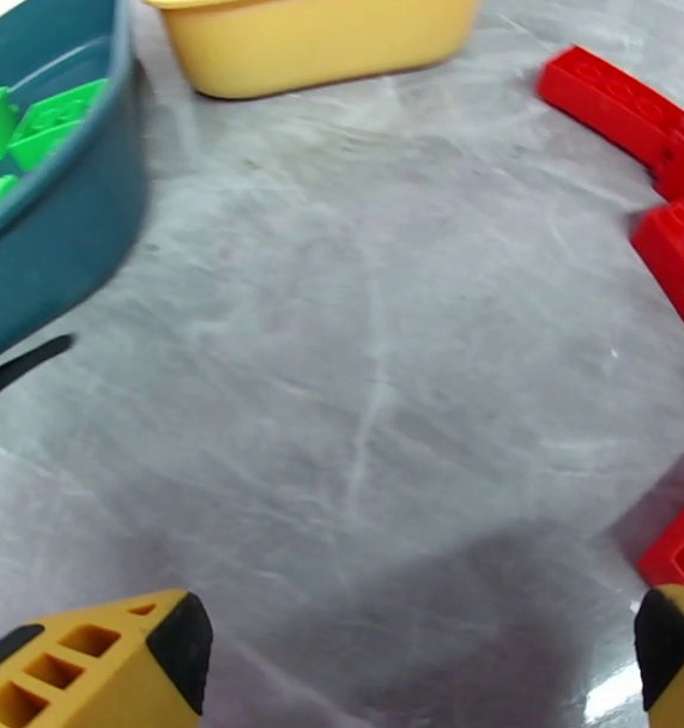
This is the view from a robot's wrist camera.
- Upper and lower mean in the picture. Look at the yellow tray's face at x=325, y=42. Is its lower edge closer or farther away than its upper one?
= farther away
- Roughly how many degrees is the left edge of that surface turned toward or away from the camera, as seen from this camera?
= toward by 14 deg
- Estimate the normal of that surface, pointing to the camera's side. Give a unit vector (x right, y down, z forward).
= x=0.26, y=0.93, z=-0.24
